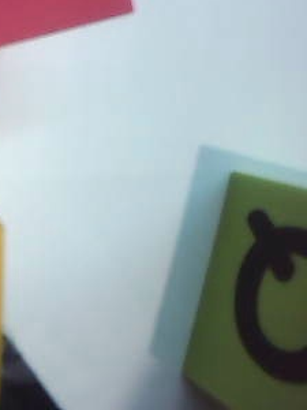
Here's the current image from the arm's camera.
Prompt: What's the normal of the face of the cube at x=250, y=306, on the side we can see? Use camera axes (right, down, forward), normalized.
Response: x=-0.78, y=-0.18, z=-0.60

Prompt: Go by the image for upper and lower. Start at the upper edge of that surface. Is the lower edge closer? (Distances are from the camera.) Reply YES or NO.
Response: YES

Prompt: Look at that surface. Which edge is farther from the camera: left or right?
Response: the left edge

